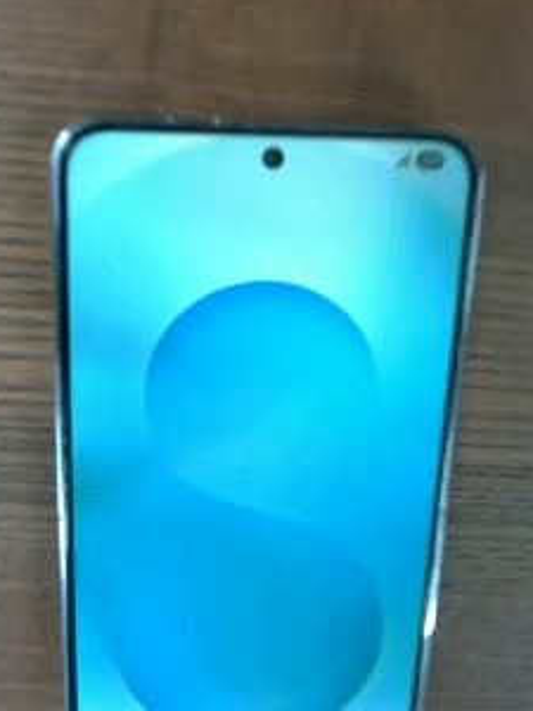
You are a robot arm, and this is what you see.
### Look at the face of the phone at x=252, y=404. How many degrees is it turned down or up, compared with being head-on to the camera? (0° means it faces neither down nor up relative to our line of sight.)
22° down

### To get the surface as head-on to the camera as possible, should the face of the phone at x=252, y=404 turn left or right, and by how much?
turn it 6° left

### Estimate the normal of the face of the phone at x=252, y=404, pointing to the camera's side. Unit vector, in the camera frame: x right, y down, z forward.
[0.12, 0.32, -0.94]

